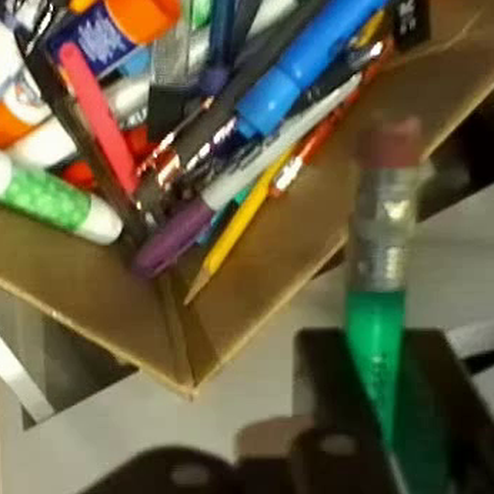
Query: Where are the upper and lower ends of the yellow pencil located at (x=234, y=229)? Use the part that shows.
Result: (x=283, y=153) and (x=186, y=304)
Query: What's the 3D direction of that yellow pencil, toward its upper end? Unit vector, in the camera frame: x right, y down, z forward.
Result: x=0.54, y=-0.83, z=-0.11
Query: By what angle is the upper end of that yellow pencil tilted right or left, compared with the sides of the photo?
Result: right by 33 deg
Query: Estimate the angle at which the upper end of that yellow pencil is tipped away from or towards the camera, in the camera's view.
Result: towards by 6 deg
